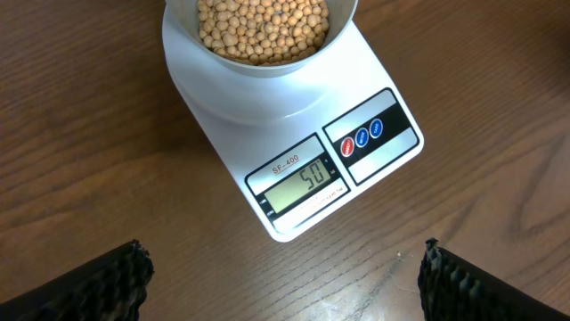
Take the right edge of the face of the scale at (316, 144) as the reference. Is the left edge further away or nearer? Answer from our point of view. Nearer.
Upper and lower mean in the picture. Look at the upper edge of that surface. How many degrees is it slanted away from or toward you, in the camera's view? Away by 5 degrees.
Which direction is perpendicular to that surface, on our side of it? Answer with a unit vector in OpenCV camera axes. (0.13, -0.03, -0.99)
